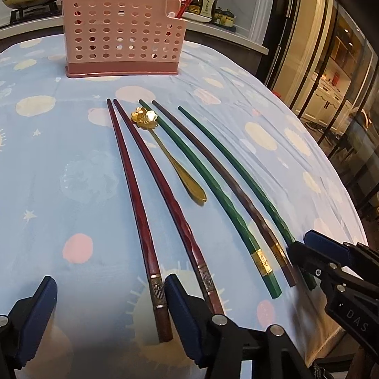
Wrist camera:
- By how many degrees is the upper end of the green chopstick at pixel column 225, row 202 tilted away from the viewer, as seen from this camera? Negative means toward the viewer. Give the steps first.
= Ends: upper column 156, row 117; lower column 277, row 297
Axis, lower to upper (right, down, forward): x=-0.52, y=-0.75, z=0.40
Result: 20
